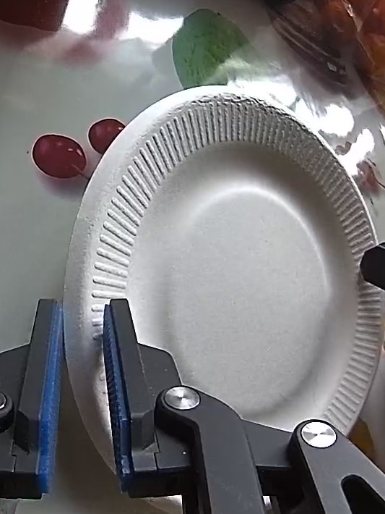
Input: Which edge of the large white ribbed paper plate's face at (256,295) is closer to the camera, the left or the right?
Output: Left.
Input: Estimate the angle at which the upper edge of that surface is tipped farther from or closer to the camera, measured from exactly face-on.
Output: Farther by 7 degrees.
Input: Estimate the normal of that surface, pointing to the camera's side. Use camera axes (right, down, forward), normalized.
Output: x=0.56, y=-0.16, z=-0.82
